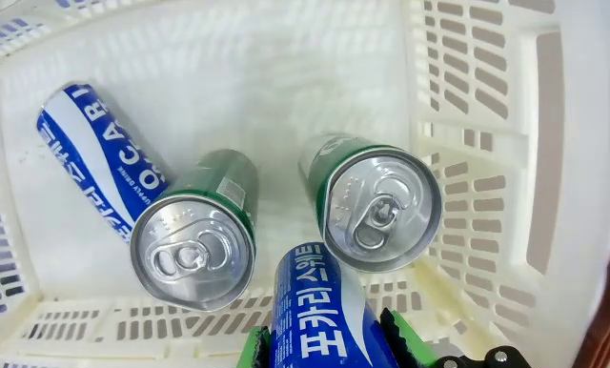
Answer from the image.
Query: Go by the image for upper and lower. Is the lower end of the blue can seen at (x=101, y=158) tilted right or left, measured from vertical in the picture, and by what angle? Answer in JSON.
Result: {"direction": "right", "degrees": 35}
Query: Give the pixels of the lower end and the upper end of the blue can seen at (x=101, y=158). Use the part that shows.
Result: (x=150, y=222) and (x=56, y=91)
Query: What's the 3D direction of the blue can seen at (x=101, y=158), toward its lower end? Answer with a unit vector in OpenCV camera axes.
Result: x=0.56, y=0.80, z=0.20
